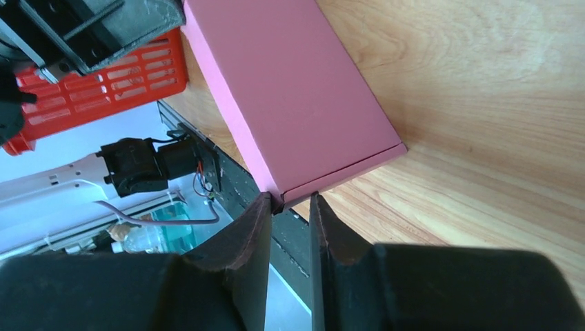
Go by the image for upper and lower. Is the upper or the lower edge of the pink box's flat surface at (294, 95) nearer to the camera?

lower

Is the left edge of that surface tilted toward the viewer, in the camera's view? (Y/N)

Y

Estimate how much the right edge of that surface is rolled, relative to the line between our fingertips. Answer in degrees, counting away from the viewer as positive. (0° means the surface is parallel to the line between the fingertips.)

17

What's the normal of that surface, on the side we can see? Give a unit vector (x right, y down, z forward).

(0.29, -0.36, -0.89)

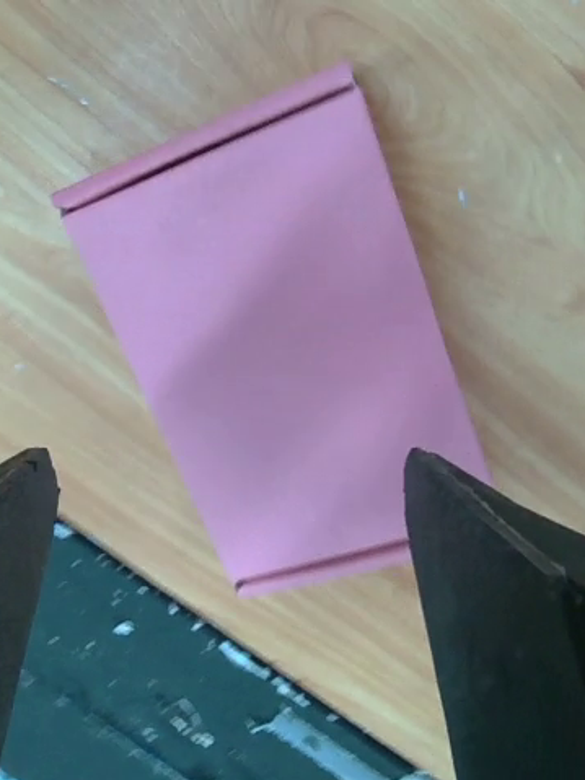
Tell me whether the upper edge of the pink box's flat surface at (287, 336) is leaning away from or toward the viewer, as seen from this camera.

toward

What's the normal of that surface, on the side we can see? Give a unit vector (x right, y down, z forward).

(-0.06, 0.34, -0.94)

